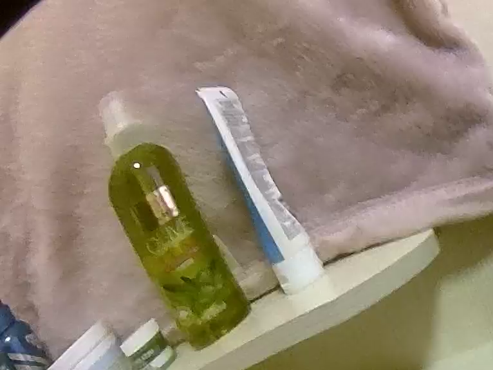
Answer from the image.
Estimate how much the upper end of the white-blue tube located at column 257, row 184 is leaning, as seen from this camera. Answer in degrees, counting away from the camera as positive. 6
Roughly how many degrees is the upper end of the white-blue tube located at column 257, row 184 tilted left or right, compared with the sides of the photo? Left by 24°
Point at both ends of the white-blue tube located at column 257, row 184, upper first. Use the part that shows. column 214, row 80 and column 306, row 289
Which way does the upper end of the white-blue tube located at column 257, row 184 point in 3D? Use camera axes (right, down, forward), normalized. x=-0.44, y=-0.89, z=0.11
